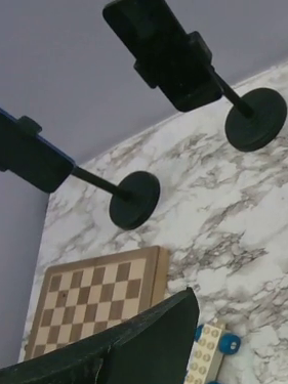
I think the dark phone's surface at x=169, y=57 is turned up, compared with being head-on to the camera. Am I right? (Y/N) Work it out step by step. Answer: Normal (right, down, forward): (-0.20, 0.79, -0.58)
Result: N
